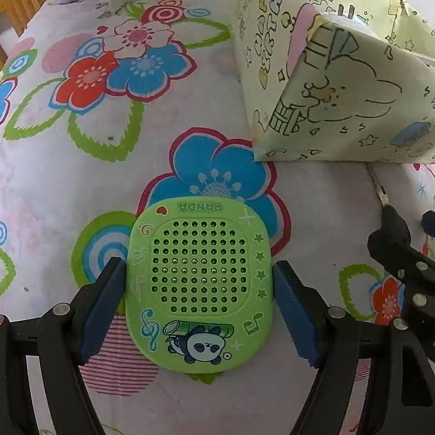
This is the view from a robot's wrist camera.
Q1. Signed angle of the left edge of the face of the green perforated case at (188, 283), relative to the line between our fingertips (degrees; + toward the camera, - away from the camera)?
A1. -2

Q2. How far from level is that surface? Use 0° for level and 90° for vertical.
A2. 5°

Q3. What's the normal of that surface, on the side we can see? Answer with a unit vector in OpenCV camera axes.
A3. (0.07, -0.33, -0.94)

